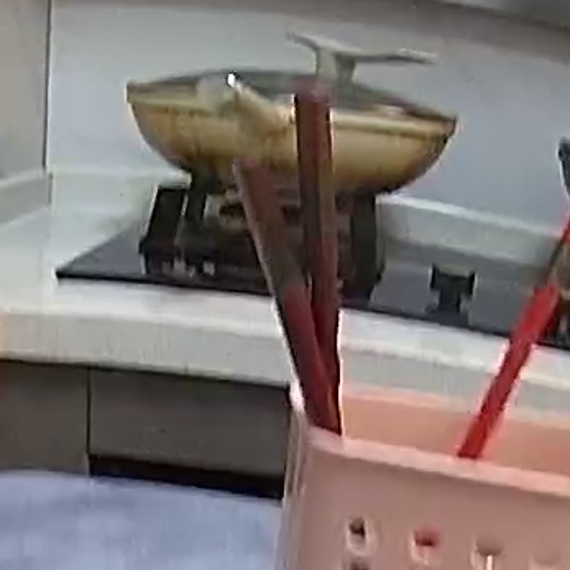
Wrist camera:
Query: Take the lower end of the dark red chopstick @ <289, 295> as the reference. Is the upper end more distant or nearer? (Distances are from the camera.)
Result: nearer
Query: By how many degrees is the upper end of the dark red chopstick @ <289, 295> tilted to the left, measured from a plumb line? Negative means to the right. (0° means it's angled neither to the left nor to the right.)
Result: 22
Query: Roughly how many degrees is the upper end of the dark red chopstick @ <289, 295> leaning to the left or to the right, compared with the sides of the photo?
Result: 17° to the left
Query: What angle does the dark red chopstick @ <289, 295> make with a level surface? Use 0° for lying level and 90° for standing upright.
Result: 67°
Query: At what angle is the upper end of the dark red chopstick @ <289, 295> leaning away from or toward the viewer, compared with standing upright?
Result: 6° toward the viewer
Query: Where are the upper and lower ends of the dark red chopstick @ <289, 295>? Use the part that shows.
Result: <246, 158> and <329, 435>
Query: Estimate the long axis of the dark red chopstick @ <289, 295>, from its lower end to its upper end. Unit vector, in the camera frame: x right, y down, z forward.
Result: x=-0.25, y=-0.93, z=-0.28
